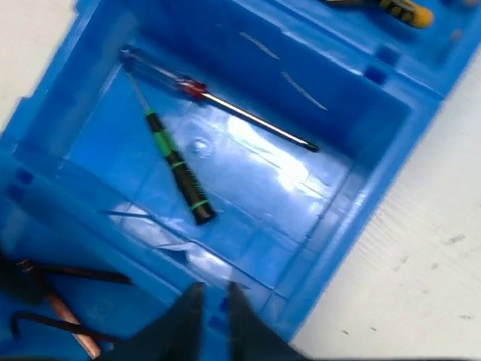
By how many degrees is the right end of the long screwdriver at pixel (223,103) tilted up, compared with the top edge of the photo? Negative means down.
-26
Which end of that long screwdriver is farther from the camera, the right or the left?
the left end
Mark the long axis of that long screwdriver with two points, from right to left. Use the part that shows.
(318,150) and (120,53)
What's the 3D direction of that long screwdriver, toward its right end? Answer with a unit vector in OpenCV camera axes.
[0.89, 0.45, -0.13]
